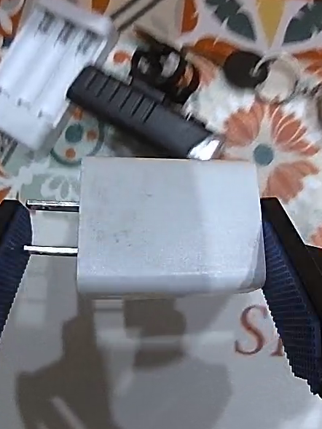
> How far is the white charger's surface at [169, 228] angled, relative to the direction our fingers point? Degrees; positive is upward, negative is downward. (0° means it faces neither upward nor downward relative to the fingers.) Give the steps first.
Normal (right, down, forward): x=0.07, y=-0.23, z=-0.97
Fingers: x=-0.05, y=-0.50, z=0.86
Result: 43
